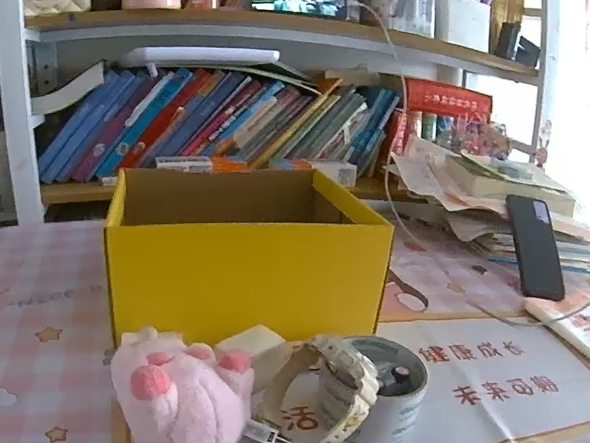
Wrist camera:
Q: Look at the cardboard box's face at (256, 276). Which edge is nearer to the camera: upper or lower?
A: The upper edge.
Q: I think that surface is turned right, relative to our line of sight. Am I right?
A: Yes.
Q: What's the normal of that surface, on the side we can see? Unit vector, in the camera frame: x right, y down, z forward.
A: [0.31, 0.32, -0.90]
